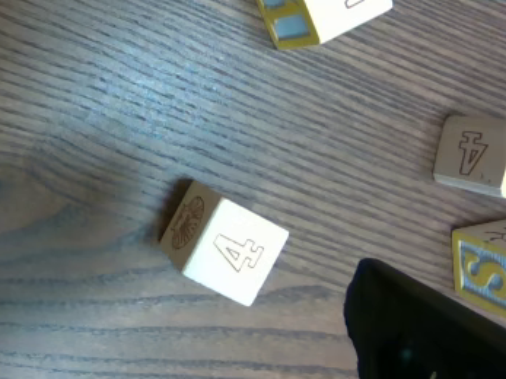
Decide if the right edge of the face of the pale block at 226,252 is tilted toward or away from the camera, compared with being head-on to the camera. Away.
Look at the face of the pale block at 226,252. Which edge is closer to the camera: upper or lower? Upper.
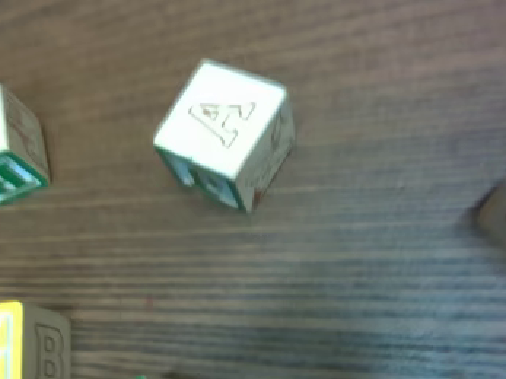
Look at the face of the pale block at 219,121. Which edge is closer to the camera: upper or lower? Lower.
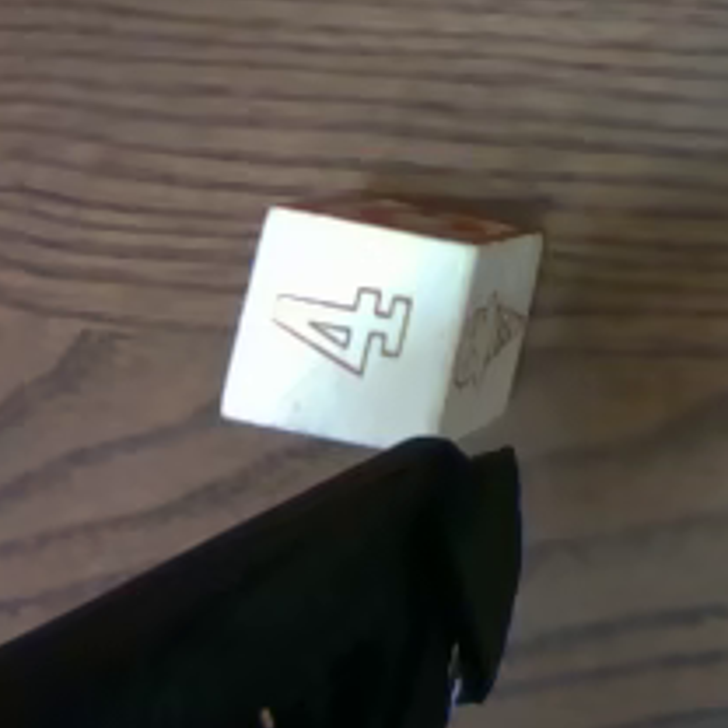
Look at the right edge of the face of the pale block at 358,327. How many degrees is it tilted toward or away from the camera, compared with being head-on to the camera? Toward by 26 degrees.
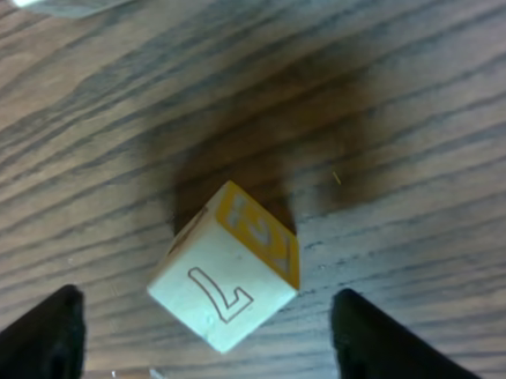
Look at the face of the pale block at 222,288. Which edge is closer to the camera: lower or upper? Upper.
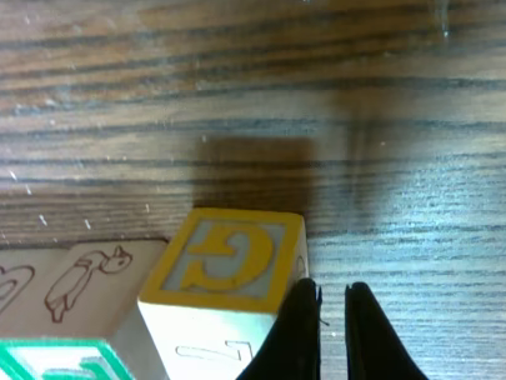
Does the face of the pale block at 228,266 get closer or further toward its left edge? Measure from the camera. Further.
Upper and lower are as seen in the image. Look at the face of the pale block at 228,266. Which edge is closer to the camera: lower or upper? Lower.
